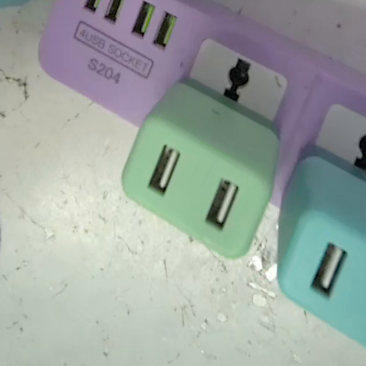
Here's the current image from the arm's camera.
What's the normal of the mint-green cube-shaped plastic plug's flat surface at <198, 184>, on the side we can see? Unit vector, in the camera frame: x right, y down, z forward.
x=-0.18, y=0.36, z=-0.92
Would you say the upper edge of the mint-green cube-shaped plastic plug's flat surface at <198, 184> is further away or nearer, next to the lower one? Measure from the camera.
Nearer
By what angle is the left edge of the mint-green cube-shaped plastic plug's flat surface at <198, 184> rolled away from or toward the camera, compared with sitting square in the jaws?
Away by 11°
